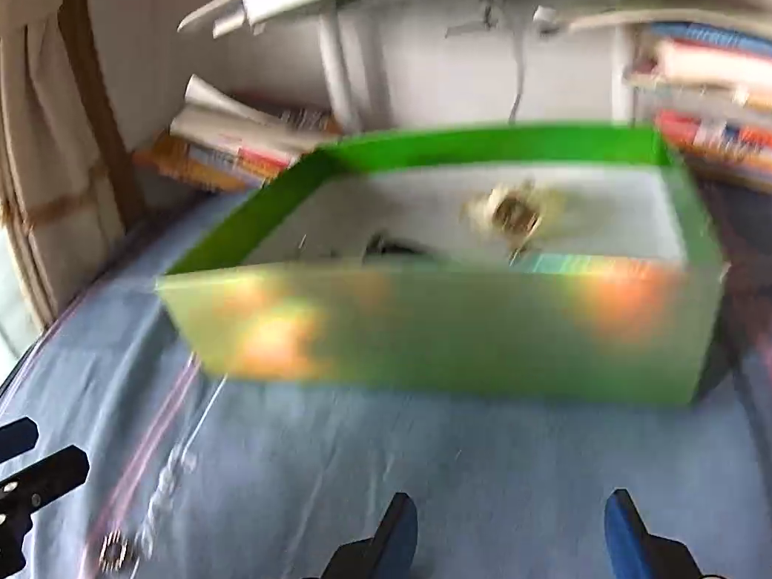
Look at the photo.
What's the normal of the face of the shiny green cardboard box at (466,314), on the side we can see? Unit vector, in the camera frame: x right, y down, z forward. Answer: (-0.35, 0.59, -0.73)
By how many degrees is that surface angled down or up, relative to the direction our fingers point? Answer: Down by 34 degrees
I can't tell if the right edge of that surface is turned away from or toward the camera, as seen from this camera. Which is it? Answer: Toward the camera
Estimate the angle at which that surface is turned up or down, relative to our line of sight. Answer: Down by 40 degrees
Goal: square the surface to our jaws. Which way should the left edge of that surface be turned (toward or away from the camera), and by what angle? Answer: Turn it toward the camera by 9 degrees
